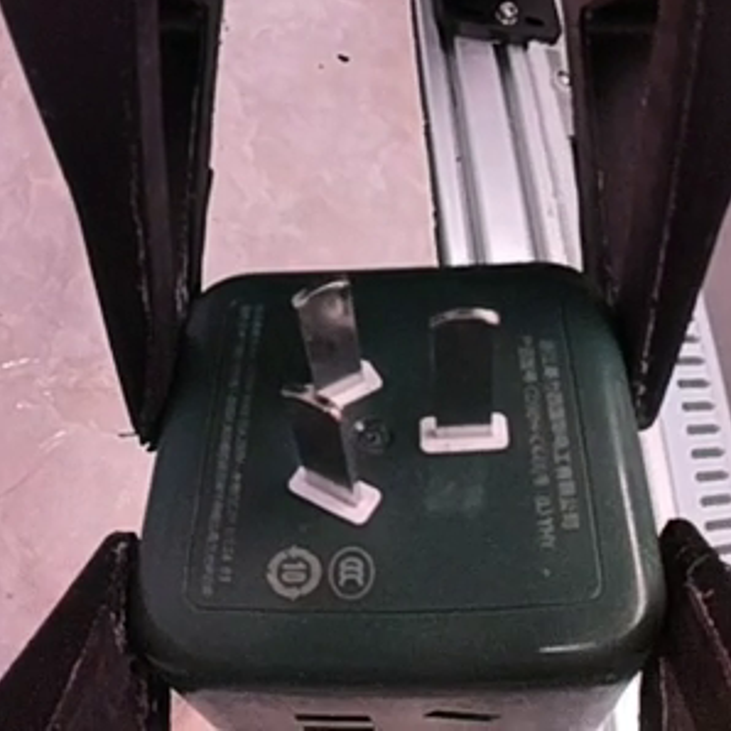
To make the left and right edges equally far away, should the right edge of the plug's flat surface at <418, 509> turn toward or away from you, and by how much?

Turn it away from me by 2 degrees

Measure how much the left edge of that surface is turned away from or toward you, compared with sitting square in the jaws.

Away by 3 degrees

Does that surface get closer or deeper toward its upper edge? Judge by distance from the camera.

Deeper

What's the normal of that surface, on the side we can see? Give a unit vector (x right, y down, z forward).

(-0.08, -0.53, -0.85)

